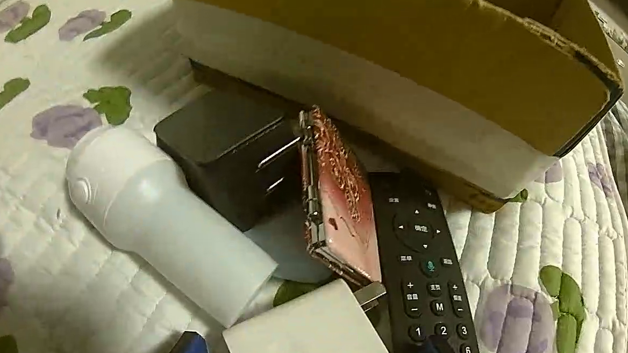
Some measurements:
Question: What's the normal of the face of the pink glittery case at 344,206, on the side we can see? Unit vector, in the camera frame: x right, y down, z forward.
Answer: (0.83, -0.37, -0.41)

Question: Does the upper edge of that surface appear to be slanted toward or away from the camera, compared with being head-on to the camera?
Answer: Away.

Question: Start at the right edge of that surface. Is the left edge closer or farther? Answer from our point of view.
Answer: Closer.

